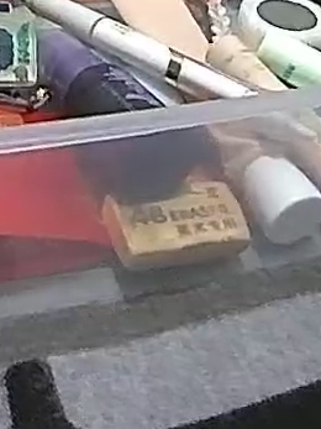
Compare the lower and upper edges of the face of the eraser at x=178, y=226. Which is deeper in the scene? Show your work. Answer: Normal (right, down, forward): [0.32, 0.77, -0.55]
Result: the lower edge
